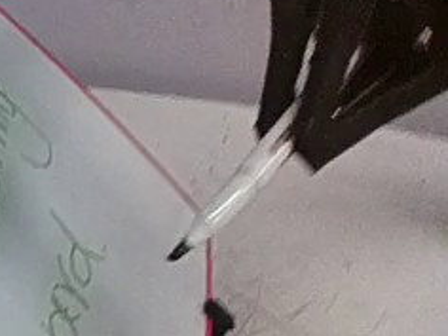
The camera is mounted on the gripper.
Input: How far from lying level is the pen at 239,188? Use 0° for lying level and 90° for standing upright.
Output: 18°
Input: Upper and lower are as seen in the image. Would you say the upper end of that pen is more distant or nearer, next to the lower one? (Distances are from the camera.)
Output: more distant
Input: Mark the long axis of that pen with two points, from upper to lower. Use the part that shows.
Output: 305,110 and 171,262
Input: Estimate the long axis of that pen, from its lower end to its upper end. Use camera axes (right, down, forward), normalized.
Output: [0.63, -0.66, 0.42]
